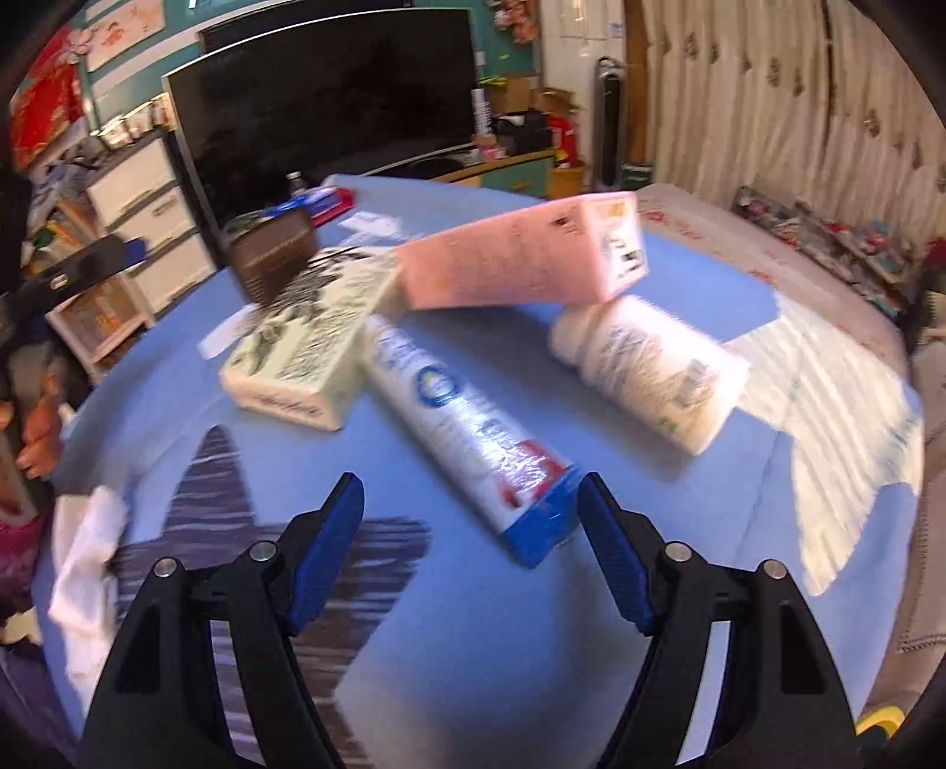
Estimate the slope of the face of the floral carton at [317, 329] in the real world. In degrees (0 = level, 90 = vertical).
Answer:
1 degree
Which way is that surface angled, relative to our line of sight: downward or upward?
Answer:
Up
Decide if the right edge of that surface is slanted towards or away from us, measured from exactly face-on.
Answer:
Towards
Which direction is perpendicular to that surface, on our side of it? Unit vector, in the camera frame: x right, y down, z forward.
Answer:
x=-0.09, y=-0.61, z=-0.78
